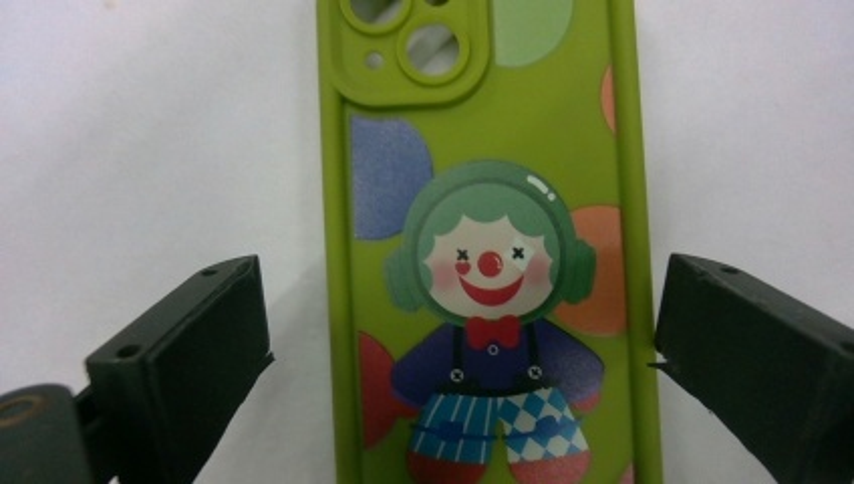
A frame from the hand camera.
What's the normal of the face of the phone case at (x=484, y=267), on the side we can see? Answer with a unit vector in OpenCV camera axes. x=-0.04, y=-0.03, z=-1.00
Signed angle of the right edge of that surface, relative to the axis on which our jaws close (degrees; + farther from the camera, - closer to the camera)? -3
